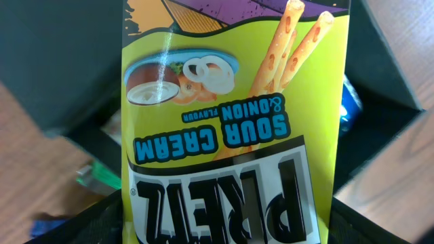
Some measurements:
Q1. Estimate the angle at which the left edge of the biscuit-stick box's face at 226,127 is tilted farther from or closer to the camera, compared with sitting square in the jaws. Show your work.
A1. Normal (right, down, forward): [-0.03, 0.01, -1.00]
Line between the fingertips: [1.00, 0.01, 0.00]
Result: Farther by 2°.

